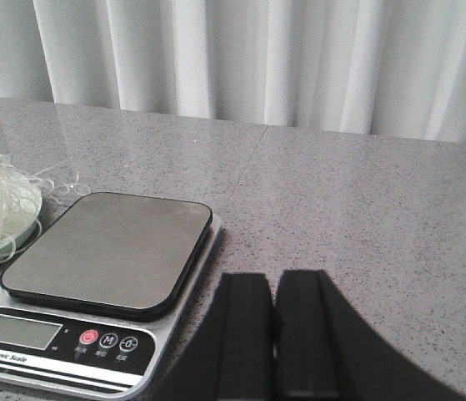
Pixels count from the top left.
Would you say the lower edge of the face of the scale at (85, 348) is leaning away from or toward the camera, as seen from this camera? Toward.
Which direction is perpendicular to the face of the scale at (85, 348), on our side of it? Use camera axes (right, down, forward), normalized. [-0.03, -0.79, -0.62]
